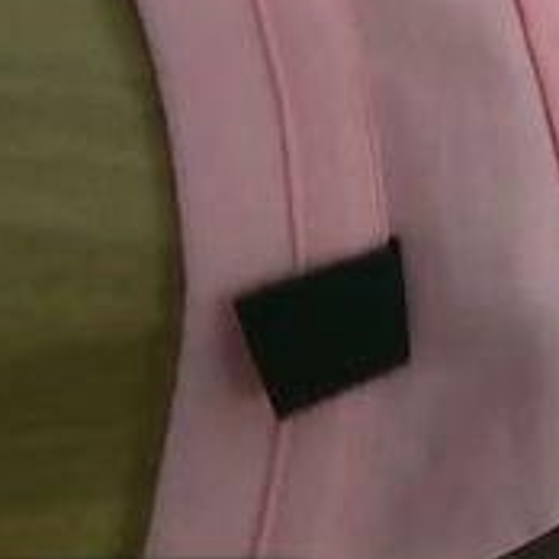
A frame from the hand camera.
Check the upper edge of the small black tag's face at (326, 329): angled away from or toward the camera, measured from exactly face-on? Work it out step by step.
Normal (right, down, forward): x=0.28, y=0.11, z=-0.95
Result: toward

